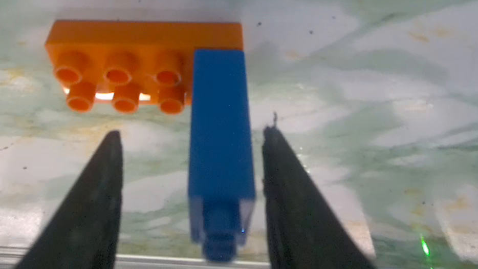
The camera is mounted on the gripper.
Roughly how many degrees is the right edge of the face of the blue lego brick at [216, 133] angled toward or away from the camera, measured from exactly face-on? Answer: 4 deg away.
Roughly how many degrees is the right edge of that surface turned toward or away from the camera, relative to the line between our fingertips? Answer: 1 deg toward.
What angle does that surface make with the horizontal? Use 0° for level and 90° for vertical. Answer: 87 deg.
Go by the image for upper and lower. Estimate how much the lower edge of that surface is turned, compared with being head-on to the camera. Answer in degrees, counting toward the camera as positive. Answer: 24
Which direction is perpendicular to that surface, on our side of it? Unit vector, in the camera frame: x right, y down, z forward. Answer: [0.11, -0.40, -0.91]
